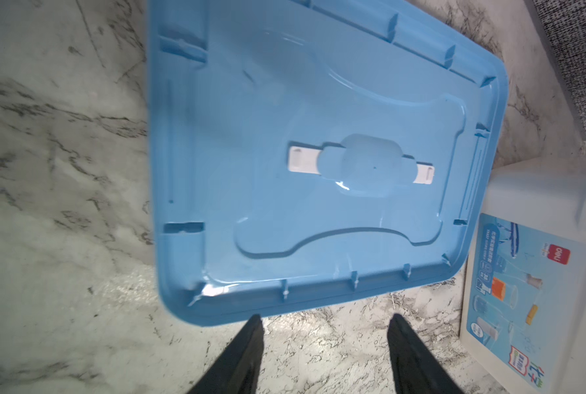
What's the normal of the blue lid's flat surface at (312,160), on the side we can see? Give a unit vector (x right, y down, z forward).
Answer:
[0.28, 0.23, -0.93]
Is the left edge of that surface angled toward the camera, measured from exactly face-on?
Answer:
yes
